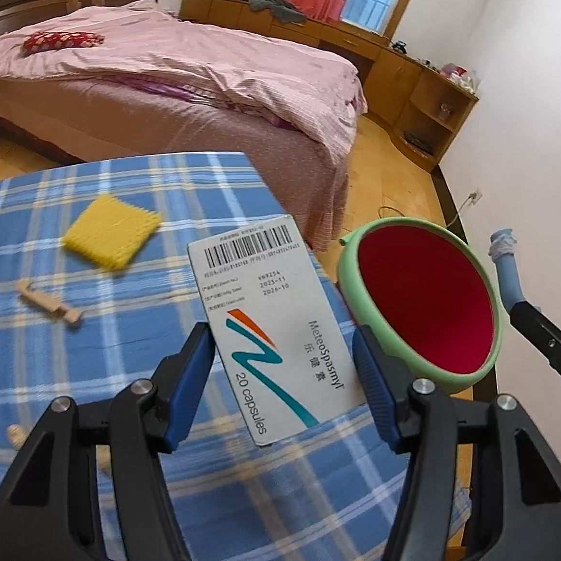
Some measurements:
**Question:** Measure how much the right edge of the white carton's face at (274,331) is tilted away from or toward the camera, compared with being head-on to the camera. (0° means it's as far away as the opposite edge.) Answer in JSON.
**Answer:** {"direction": "away", "degrees": 4}

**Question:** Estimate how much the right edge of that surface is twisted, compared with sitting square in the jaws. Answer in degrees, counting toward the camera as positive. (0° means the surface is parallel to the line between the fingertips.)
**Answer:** -6

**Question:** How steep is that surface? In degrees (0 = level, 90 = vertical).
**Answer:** 24°

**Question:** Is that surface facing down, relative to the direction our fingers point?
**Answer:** nope

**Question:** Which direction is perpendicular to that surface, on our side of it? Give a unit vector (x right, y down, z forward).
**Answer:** x=0.09, y=-0.29, z=-0.95

